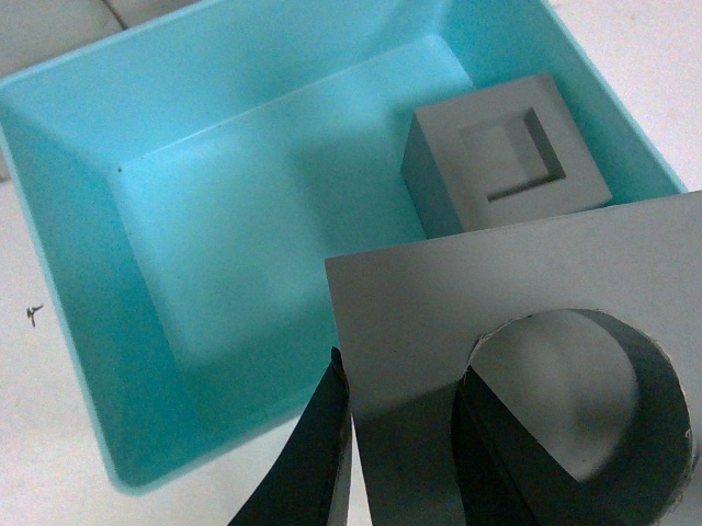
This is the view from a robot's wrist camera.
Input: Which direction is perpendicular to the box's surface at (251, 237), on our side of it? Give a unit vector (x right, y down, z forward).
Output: x=0.03, y=-0.29, z=-0.96
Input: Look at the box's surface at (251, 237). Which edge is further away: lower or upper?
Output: upper
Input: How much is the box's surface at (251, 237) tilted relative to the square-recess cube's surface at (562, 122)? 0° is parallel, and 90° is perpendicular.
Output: 5°
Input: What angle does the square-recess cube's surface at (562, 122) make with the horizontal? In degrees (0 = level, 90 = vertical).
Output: 4°
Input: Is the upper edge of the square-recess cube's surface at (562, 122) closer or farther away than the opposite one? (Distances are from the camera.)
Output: farther away
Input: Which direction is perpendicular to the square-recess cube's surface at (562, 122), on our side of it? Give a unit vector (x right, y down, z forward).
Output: x=-0.05, y=-0.25, z=-0.97
